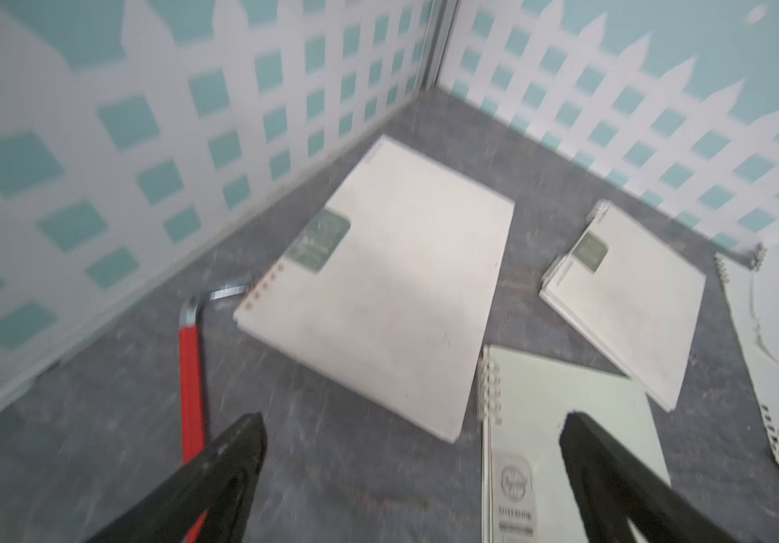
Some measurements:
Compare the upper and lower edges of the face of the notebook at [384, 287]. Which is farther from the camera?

Upper

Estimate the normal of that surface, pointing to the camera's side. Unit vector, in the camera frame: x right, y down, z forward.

[0.19, -0.53, -0.82]

